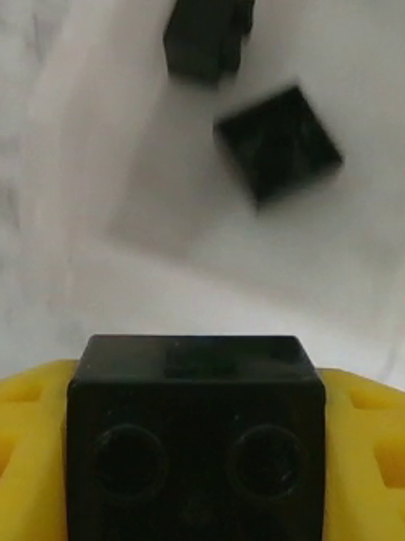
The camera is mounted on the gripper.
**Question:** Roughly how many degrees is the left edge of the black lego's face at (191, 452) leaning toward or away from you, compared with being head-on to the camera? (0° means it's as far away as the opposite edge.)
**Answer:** Toward me by 1 degree.

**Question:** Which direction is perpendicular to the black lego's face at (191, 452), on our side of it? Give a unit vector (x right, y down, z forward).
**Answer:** [0.04, 0.02, -1.00]

